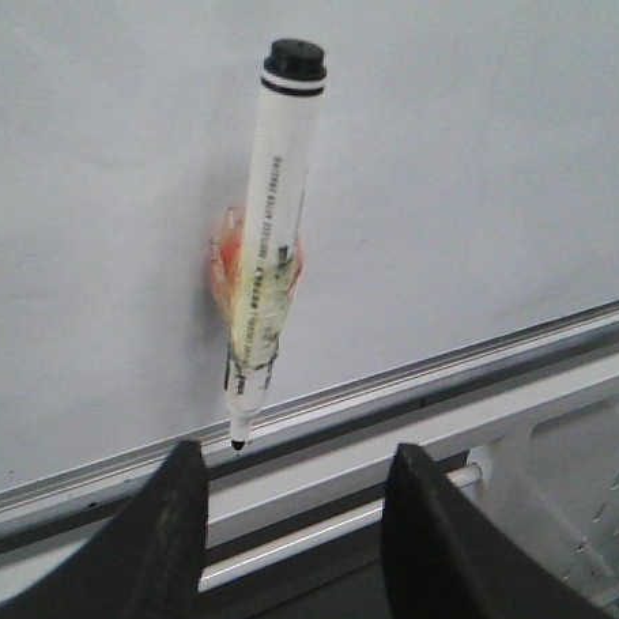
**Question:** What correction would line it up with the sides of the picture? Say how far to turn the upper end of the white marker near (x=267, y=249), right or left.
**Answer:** Turn it 8° left.

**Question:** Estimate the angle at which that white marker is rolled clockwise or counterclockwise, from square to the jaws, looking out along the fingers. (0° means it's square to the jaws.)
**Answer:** 6° clockwise.

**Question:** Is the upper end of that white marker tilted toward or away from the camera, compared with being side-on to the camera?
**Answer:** Toward.

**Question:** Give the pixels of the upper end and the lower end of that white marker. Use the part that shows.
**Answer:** (x=297, y=40) and (x=237, y=448)

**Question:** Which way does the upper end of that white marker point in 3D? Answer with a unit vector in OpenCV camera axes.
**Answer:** (0.16, -0.81, -0.57)

